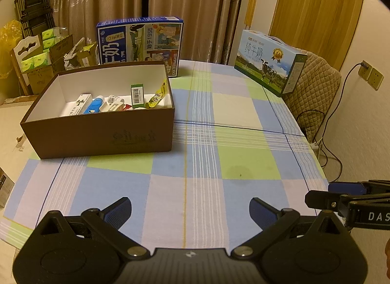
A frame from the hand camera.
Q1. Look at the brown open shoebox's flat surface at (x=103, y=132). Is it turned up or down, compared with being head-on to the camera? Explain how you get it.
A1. Normal (right, down, forward): x=0.20, y=0.72, z=-0.66
Result: down

